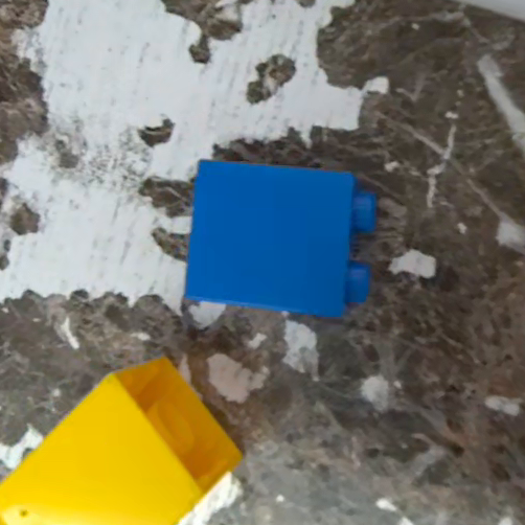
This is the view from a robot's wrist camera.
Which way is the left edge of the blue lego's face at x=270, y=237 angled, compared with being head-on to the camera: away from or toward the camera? away from the camera
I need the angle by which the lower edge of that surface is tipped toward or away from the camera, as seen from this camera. toward the camera by 3°
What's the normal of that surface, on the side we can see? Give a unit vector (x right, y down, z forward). [-0.24, -0.02, -0.97]
